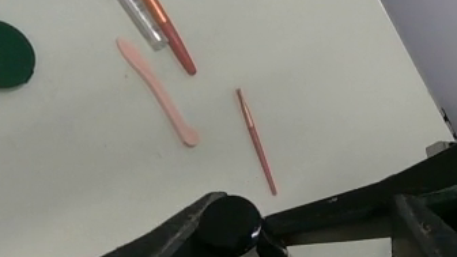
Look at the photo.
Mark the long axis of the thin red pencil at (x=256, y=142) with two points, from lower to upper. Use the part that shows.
(x=275, y=195) and (x=238, y=88)
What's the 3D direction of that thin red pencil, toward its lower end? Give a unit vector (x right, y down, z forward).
[0.32, 0.94, -0.14]
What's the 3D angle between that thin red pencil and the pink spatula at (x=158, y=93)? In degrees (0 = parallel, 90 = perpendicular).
17°.
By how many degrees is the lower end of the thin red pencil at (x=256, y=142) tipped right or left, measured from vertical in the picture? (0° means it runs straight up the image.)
19° right.
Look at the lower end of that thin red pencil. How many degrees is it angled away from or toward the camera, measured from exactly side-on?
6° toward.
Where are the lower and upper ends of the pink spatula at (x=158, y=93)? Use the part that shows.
(x=194, y=146) and (x=121, y=37)
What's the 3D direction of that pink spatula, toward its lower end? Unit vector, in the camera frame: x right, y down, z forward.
[0.55, 0.84, 0.02]
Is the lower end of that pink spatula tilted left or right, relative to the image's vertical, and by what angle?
34° right.
